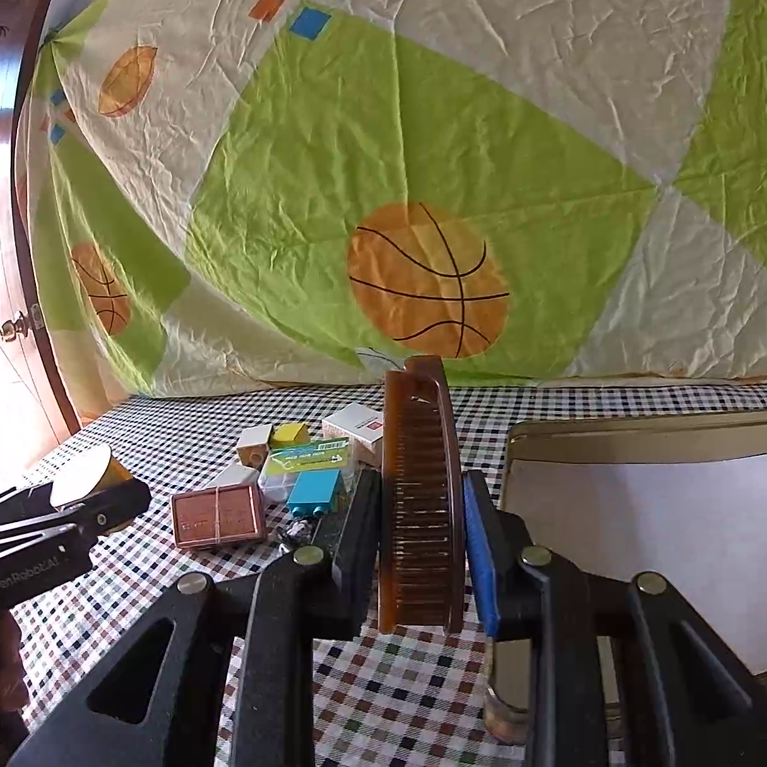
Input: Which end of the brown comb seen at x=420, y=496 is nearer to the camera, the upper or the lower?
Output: lower
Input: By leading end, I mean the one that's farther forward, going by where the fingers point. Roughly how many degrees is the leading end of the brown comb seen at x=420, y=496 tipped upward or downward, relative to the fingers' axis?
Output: up by 40 degrees
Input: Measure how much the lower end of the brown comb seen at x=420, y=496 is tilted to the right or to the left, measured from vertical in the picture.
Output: right by 2 degrees
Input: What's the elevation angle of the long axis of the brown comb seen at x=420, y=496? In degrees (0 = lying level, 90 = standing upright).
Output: 30 degrees
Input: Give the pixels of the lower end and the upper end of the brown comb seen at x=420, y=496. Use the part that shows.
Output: x=425, y=634 and x=416, y=356
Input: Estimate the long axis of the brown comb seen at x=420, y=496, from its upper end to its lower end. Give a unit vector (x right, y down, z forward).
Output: [-0.03, 0.82, -0.58]
